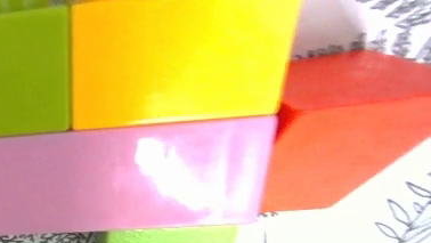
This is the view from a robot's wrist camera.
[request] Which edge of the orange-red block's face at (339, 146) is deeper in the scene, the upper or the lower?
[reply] The lower edge.
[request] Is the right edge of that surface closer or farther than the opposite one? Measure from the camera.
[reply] Farther.
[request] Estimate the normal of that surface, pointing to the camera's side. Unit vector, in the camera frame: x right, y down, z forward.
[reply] [0.26, 0.83, -0.50]
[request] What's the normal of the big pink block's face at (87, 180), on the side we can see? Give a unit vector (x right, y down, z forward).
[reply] [0.29, 0.27, -0.92]
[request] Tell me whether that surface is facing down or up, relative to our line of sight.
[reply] Down.
